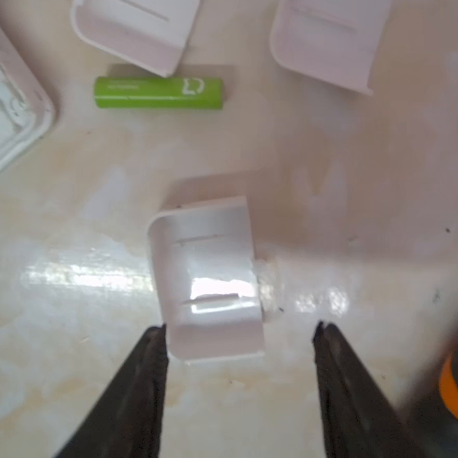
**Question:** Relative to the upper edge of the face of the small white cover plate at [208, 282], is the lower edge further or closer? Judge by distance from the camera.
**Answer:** further

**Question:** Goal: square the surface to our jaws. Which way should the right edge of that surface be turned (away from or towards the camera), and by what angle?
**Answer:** turn it away from the camera by 3 deg

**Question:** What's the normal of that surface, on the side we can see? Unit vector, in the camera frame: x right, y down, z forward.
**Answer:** x=-0.06, y=0.37, z=-0.93

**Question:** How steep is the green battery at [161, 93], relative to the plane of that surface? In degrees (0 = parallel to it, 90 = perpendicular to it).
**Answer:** 0 deg

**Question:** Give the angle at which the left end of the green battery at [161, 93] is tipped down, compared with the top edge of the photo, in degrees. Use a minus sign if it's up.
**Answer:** -2

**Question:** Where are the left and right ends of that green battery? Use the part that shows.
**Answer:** [93, 91] and [223, 95]

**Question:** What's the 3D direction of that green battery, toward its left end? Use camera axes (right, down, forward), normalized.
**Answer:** x=-1.00, y=-0.04, z=0.05

